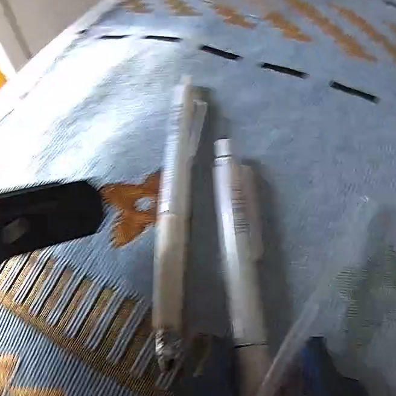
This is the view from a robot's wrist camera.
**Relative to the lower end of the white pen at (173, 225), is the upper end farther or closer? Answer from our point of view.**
Farther

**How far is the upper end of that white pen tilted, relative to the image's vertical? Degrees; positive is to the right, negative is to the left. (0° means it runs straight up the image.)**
5

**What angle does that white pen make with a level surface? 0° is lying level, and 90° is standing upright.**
1 degree

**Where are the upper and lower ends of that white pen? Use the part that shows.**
(191, 76) and (165, 375)

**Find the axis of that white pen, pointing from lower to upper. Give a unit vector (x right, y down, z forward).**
x=0.05, y=-0.86, z=0.51

